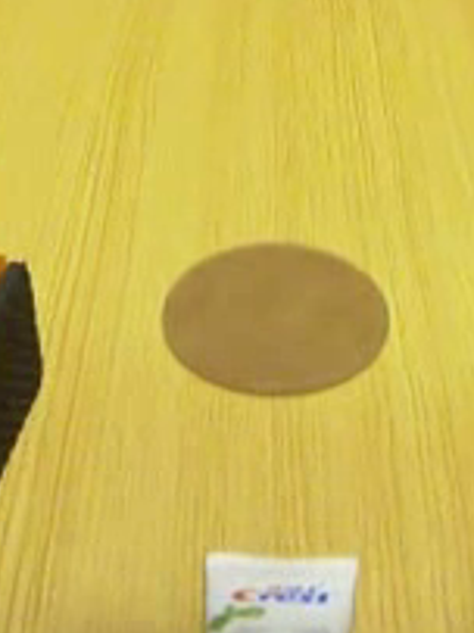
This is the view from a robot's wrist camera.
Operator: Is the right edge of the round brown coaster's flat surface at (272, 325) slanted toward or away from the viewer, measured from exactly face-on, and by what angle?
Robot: 2° away
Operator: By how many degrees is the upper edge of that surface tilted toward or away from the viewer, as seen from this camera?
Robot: 35° away
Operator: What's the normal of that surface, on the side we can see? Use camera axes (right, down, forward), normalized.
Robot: x=0.01, y=-0.58, z=-0.81
